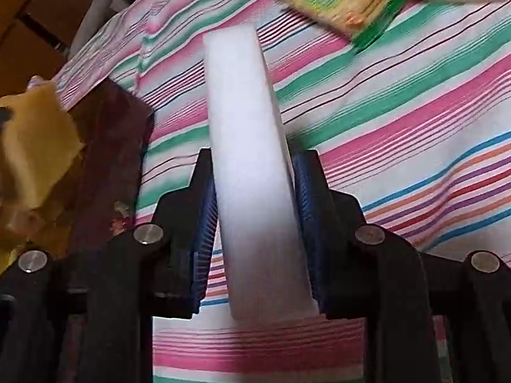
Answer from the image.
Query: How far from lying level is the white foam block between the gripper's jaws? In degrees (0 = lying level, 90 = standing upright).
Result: 7°
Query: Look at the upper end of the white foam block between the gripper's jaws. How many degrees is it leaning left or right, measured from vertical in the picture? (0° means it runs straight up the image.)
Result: left by 8°
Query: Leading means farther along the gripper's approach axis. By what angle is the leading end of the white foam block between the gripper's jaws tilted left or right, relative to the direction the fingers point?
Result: left by 9°
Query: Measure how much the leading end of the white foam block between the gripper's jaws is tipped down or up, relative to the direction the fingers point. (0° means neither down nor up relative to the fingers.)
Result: up by 33°
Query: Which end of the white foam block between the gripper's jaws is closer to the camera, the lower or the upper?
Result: the lower end
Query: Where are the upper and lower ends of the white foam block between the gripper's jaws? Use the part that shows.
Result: column 231, row 27 and column 271, row 322
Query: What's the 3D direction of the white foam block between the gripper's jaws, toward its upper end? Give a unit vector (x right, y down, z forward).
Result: (-0.13, -0.92, 0.38)
